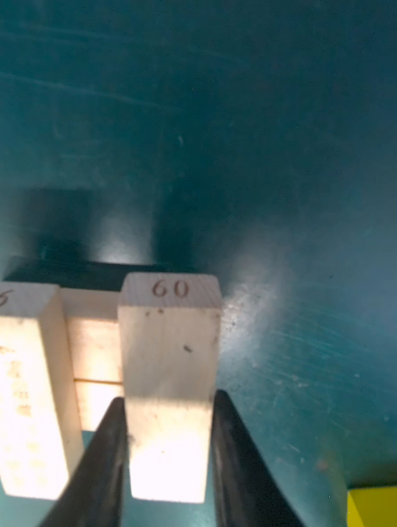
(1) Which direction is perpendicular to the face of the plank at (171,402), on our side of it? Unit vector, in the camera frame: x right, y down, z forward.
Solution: [0.06, 0.47, -0.88]
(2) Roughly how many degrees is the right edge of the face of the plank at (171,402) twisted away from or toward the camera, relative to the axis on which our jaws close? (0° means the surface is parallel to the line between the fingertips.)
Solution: toward the camera by 4°
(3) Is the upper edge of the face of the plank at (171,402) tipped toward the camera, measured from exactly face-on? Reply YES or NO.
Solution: YES
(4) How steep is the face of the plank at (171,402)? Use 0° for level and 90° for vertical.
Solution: 0°
